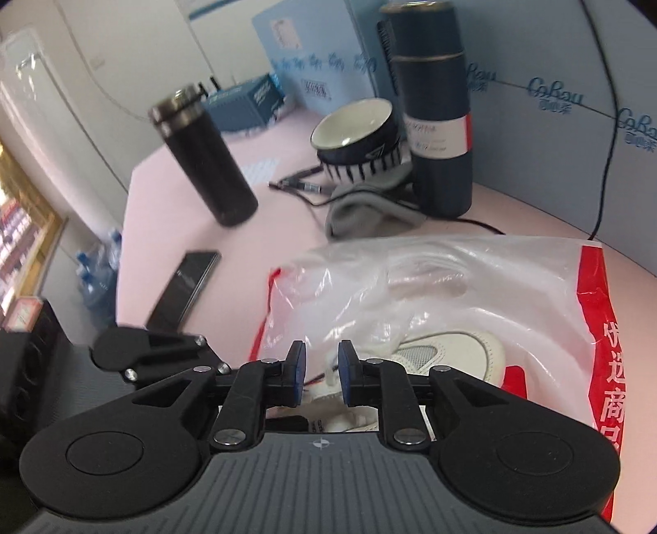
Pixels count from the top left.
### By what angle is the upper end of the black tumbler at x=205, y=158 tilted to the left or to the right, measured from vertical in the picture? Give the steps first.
Ends: upper x=169, y=94; lower x=242, y=223
Result: To the left by 30 degrees.

